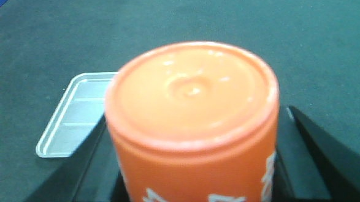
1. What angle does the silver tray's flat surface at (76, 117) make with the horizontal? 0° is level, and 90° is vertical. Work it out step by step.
Normal (right, down, forward): (-0.09, -0.71, -0.70)
Up: (-0.08, -0.69, -0.72)
Result: 2 degrees
